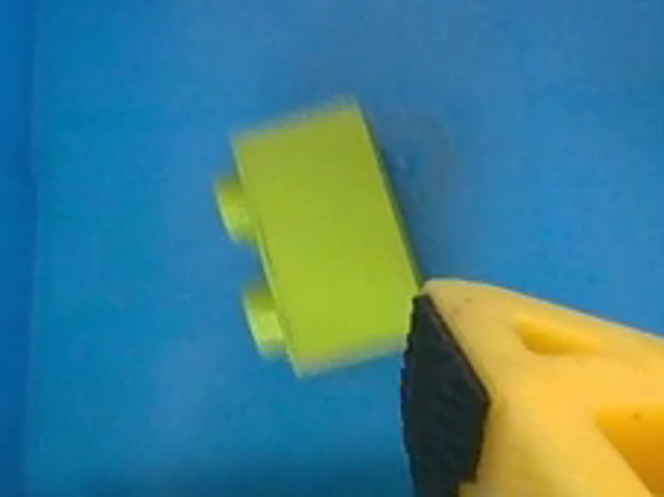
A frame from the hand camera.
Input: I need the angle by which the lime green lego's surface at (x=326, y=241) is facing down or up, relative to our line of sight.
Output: up by 6 degrees
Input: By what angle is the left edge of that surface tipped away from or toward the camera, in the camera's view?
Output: away by 5 degrees
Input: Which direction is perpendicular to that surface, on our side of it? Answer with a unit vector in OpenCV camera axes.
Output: (-0.08, -0.10, -0.99)
